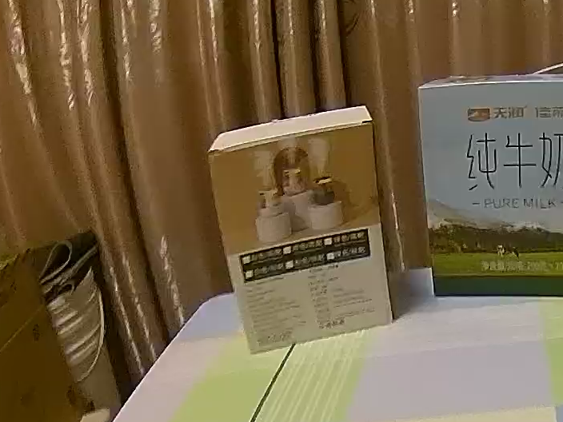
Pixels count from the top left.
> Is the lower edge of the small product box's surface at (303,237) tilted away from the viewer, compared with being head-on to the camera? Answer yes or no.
yes
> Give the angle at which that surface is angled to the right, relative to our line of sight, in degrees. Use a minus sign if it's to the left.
-1
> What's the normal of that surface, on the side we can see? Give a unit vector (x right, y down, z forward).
(-0.06, 0.21, -0.98)
